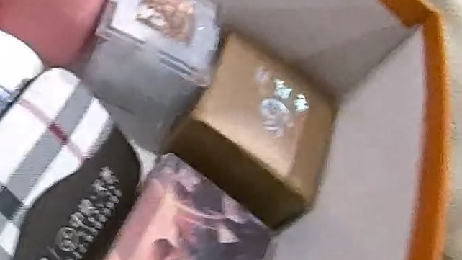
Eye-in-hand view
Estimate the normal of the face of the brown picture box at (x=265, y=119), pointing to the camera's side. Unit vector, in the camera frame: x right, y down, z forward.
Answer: [0.48, -0.44, -0.76]
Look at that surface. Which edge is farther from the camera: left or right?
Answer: The right edge
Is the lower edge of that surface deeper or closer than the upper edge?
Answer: Closer
